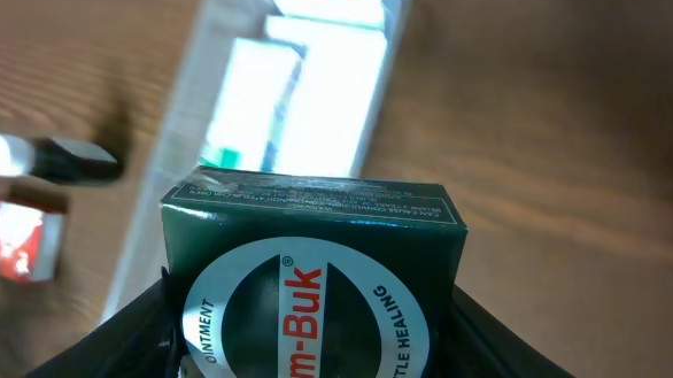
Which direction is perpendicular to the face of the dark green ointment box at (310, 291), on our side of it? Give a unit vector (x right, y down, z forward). [-0.03, 0.31, -0.95]
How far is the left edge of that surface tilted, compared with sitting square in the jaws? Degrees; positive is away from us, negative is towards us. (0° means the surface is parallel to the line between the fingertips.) 6
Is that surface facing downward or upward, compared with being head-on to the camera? down
